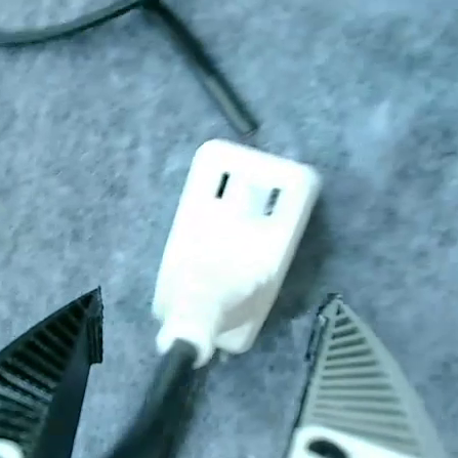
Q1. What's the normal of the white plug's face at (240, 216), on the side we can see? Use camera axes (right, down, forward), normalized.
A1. (-0.12, 0.08, -0.99)

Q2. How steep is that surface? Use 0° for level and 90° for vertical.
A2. 3 degrees

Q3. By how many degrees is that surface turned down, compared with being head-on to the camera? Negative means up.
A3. 3

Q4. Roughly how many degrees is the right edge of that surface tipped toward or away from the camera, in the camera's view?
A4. toward by 5 degrees

